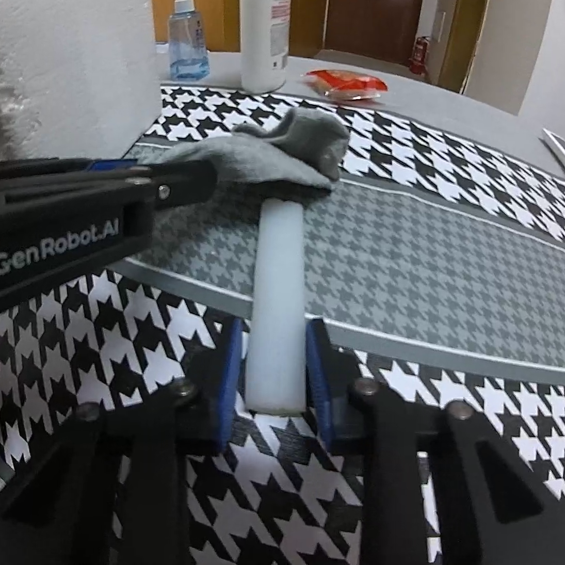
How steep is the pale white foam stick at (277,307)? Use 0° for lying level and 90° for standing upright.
1°
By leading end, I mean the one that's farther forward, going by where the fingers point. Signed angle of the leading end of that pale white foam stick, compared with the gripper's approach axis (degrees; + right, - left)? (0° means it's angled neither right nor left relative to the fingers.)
3
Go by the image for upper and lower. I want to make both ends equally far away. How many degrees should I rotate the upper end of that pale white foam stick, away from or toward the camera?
turn it 33° toward the camera
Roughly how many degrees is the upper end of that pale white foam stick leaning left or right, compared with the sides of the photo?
2° right
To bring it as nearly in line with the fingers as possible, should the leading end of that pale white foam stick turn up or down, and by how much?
turn it 35° down
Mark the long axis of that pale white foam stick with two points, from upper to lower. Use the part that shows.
(282,199) and (272,415)
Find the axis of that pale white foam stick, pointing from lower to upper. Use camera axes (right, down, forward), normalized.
x=0.03, y=-0.83, z=0.56
